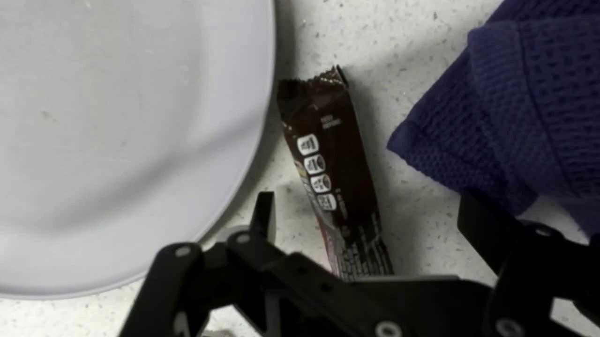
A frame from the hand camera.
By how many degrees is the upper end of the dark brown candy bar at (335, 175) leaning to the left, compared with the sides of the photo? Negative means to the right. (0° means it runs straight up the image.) 16
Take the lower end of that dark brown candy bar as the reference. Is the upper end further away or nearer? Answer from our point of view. nearer
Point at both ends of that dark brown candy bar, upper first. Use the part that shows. (306, 73) and (365, 280)
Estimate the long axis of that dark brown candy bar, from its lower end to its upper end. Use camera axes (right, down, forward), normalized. [-0.28, -0.93, -0.22]
